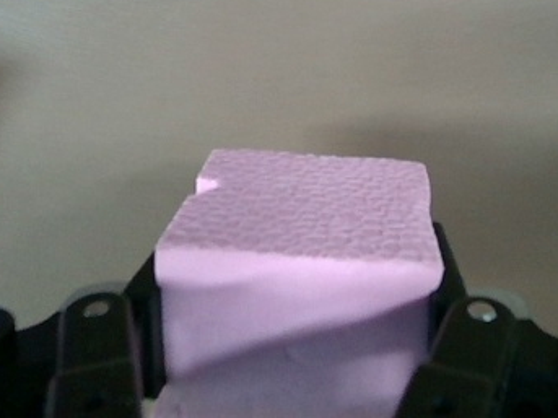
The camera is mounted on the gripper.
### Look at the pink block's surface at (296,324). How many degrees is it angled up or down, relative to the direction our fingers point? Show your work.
Normal (right, down, forward): [-0.10, 0.39, -0.91]
Fingers: [0.10, -0.35, 0.93]
Result: down by 3°

